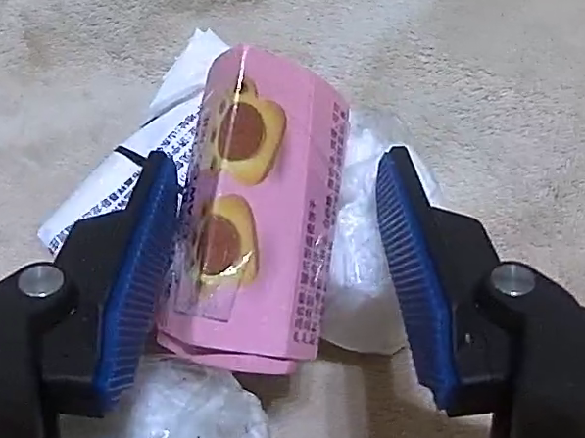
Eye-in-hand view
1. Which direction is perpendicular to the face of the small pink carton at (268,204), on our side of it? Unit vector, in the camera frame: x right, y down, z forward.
(0.43, -0.21, -0.88)
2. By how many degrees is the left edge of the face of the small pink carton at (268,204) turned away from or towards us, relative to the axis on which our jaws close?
23° towards.
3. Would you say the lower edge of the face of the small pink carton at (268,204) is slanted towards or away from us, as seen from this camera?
Towards.
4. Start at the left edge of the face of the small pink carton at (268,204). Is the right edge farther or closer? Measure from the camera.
Farther.
